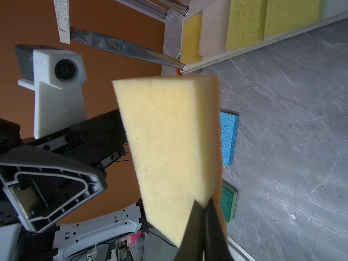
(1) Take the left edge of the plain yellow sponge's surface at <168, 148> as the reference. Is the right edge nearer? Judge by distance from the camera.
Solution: yes
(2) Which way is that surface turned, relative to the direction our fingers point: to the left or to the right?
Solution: left
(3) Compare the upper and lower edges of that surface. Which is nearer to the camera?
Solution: upper
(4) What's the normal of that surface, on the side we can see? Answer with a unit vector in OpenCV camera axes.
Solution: [-0.71, 0.35, -0.61]
